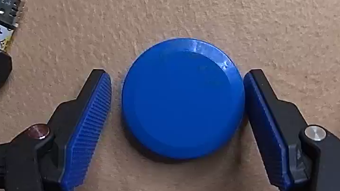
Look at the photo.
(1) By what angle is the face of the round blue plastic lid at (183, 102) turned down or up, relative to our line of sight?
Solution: 9 degrees down
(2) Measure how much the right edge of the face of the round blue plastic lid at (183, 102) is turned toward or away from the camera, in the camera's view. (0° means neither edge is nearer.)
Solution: 2 degrees toward the camera
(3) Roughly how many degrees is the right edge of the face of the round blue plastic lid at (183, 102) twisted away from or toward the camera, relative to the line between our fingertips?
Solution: 3 degrees toward the camera
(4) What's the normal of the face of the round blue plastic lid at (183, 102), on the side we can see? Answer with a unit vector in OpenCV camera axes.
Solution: (-0.07, 0.14, -0.99)
